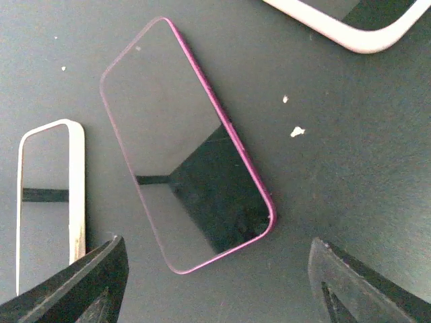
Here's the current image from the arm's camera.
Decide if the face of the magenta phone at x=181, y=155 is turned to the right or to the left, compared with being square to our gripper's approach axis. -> left
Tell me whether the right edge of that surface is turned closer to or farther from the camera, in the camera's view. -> closer
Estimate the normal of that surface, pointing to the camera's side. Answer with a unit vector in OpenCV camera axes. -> (-0.48, -0.07, -0.88)
